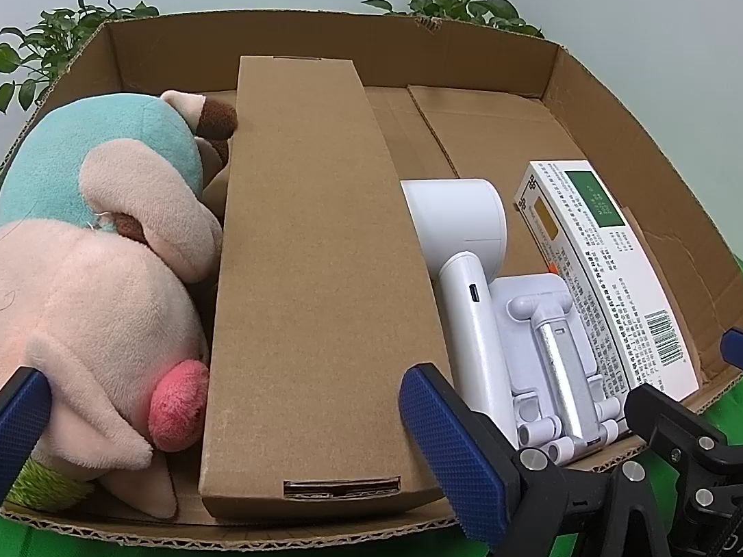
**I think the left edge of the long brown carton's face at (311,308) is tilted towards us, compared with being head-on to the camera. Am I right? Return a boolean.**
true

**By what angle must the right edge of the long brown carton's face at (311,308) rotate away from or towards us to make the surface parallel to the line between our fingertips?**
turn it away from us by 3 deg

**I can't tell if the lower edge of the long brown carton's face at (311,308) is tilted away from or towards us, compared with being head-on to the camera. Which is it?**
towards

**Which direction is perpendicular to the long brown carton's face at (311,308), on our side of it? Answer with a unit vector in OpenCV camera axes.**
[0.23, -0.60, -0.76]

